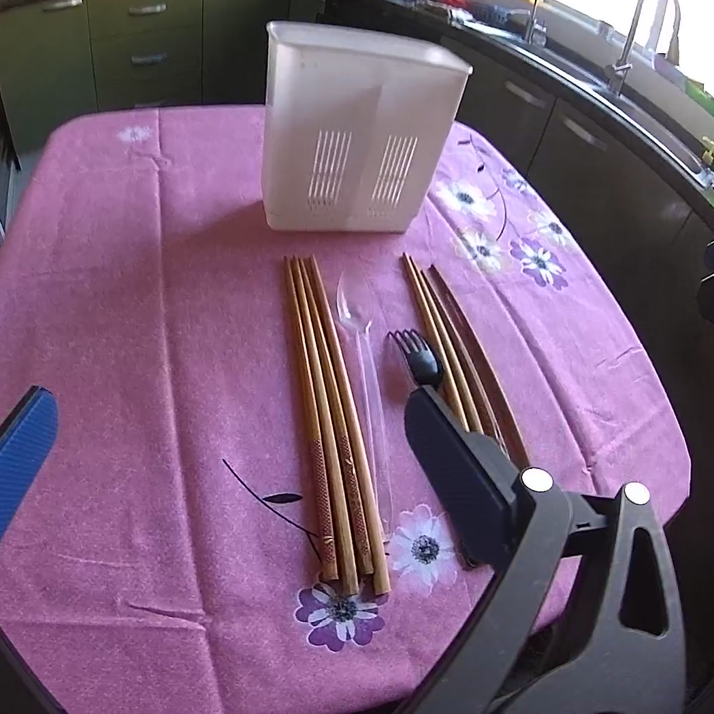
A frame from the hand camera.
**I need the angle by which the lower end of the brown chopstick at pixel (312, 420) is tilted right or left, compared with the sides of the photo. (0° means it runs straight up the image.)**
8 degrees right

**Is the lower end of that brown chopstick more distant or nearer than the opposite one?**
Nearer

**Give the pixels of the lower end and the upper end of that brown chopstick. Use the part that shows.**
(331, 580) and (286, 260)

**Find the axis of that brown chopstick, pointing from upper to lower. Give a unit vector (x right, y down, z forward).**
(0.22, 0.83, -0.51)

